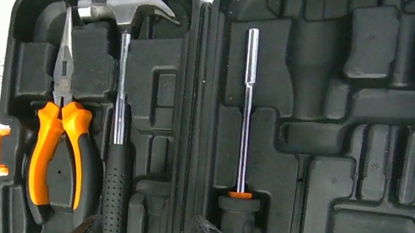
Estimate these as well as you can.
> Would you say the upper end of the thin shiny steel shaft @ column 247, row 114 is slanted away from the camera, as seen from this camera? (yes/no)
yes
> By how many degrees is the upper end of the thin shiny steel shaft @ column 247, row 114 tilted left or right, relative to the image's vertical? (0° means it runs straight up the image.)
5 degrees right
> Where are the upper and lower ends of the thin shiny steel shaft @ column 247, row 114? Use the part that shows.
column 254, row 29 and column 240, row 192
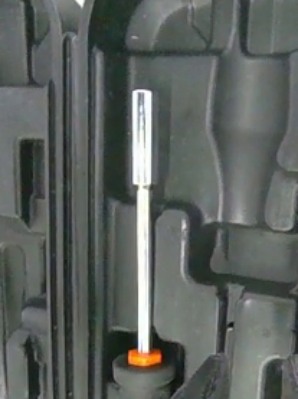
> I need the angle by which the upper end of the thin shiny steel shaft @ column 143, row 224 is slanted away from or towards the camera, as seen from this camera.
6 degrees towards
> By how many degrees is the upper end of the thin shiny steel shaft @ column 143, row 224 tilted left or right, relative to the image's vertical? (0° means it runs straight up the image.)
1 degree left
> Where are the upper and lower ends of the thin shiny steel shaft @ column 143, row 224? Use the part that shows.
column 141, row 89 and column 146, row 352
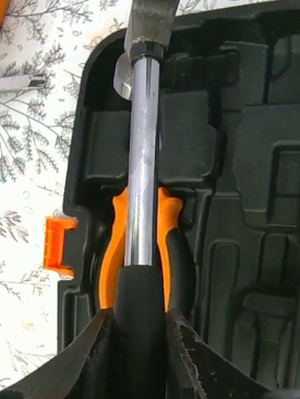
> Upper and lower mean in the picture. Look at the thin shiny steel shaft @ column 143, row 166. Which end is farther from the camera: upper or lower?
upper
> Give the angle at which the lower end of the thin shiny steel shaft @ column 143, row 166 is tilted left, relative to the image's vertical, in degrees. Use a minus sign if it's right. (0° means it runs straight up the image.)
2
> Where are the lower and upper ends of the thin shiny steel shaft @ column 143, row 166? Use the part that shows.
column 140, row 265 and column 146, row 57
